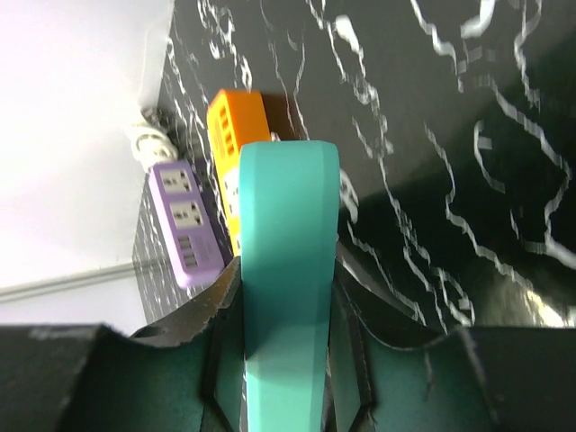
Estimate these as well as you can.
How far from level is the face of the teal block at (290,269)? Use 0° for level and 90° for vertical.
56°
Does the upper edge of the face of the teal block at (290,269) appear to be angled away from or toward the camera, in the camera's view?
toward
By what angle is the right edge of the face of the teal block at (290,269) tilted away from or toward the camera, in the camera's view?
0°
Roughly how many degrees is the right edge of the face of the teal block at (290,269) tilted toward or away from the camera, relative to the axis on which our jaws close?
0°
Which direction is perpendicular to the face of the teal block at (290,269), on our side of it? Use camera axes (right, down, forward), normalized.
(-0.01, 0.30, -0.95)
